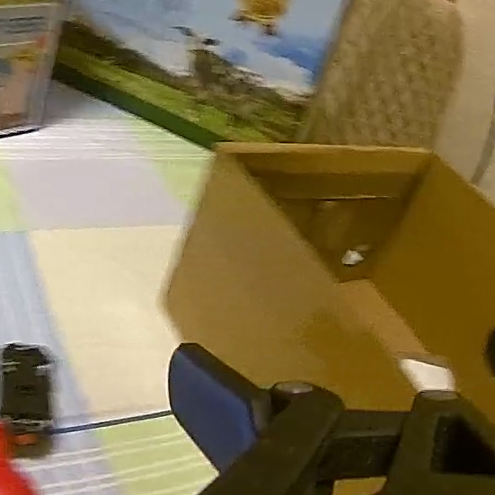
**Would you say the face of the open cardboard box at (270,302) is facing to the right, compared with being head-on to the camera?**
Nope

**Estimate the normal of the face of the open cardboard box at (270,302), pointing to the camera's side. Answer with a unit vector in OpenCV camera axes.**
[-0.81, 0.07, -0.58]

